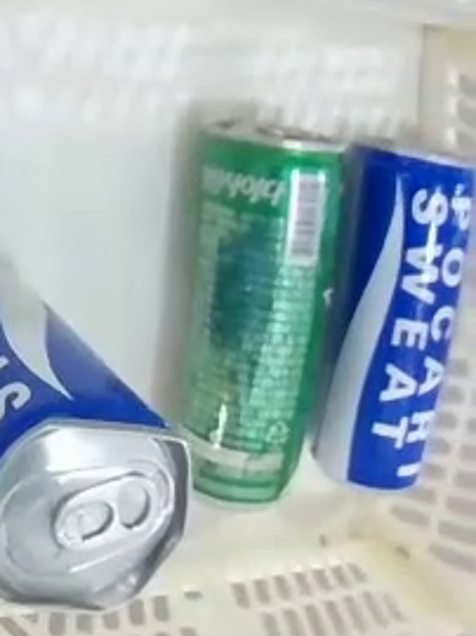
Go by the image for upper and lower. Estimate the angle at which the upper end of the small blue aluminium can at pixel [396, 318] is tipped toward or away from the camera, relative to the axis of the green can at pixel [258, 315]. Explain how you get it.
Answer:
Ends: upper [417, 147]; lower [358, 486]
Axis, lower to upper (right, down, forward): (0.15, -0.96, -0.25)
Other ends: upper [270, 125]; lower [229, 502]
Other axis, lower to upper: (0.12, -0.95, -0.28)
Result: 2 degrees away.
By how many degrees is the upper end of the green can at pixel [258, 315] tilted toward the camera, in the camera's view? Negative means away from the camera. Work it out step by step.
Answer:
Ends: upper [270, 125]; lower [229, 502]
Axis, lower to upper (right, down, forward): (0.12, -0.95, -0.28)
Result: 17
